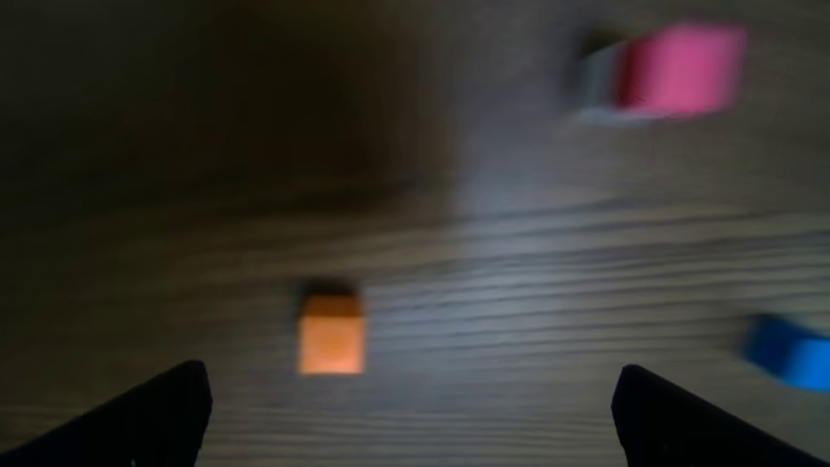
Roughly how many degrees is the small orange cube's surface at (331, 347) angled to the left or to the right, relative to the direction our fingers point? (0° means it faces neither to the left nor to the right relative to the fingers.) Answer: 10° to the right
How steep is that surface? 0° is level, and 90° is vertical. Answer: 5°
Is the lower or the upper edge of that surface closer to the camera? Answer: The upper edge
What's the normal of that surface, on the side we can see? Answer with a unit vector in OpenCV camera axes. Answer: (0.12, 0.11, -0.99)
